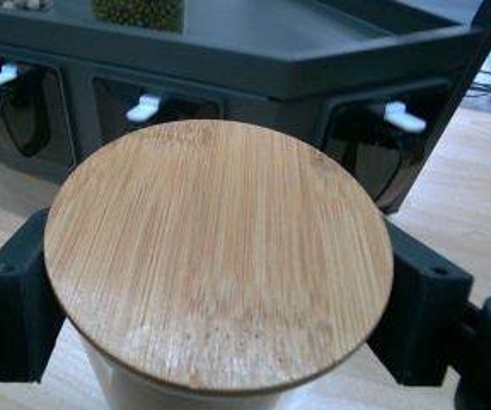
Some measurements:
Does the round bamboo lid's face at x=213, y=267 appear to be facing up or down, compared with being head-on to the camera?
Up.
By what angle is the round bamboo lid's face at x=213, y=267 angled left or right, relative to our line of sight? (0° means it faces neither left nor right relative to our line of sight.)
6 degrees right.
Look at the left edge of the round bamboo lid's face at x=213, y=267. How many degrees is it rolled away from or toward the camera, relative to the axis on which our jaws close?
1 degree away.
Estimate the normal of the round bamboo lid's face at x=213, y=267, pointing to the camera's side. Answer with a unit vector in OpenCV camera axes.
[0.14, -0.69, -0.71]
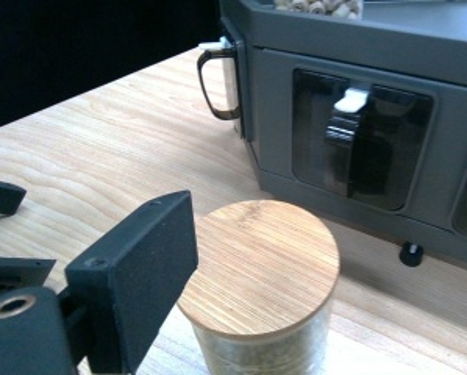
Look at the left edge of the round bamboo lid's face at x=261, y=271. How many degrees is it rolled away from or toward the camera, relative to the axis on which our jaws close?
1 degree toward.
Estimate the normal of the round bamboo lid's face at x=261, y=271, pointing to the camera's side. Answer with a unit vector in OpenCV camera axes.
[-0.12, -0.76, -0.64]
